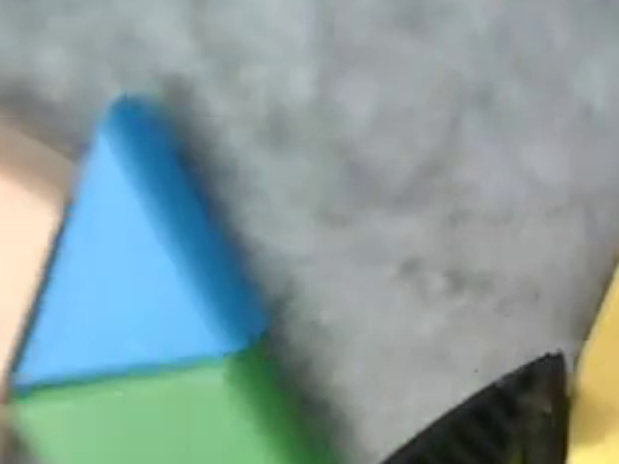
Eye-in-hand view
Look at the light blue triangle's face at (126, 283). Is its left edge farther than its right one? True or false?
True
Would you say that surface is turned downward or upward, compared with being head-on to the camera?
Down
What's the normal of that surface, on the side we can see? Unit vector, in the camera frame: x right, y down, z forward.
[-0.36, 0.48, -0.80]
